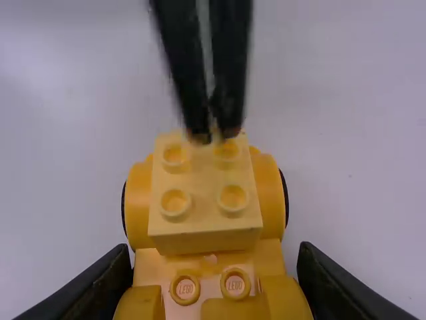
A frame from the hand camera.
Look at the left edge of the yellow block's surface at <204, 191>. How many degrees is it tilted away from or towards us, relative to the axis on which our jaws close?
2 degrees away
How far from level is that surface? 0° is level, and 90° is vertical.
5 degrees
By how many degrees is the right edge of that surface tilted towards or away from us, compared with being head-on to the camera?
5 degrees towards
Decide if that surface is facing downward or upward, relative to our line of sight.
up
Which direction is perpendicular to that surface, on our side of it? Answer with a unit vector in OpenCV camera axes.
[-0.05, -0.47, -0.88]
